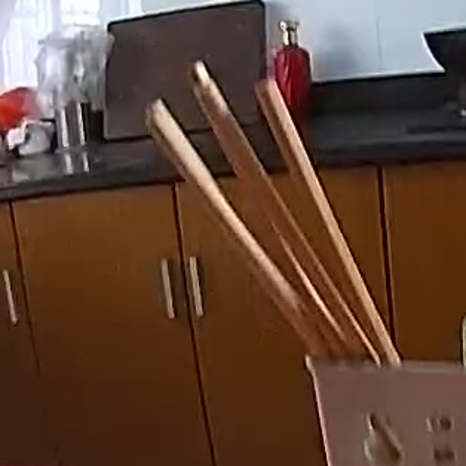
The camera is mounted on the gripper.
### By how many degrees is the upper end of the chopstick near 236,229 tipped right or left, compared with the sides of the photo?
35° left

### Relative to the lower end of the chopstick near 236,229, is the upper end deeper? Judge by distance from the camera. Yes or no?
no

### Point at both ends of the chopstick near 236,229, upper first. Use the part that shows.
150,104 and 325,353

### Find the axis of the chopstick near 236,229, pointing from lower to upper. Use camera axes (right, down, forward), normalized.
x=-0.57, y=-0.79, z=-0.22

